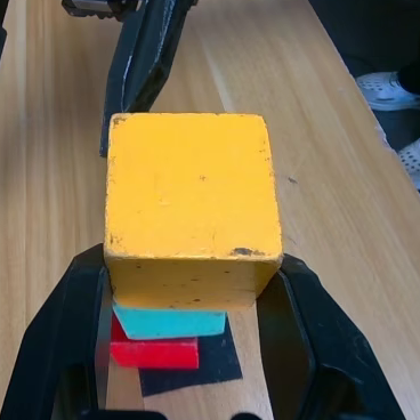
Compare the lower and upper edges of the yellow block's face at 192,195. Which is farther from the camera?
The upper edge
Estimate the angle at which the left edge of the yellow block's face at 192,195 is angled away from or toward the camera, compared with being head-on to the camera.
Toward the camera by 2°
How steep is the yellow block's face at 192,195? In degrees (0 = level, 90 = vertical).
10°
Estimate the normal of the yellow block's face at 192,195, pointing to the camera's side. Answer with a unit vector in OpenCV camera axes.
x=0.06, y=-0.46, z=-0.89
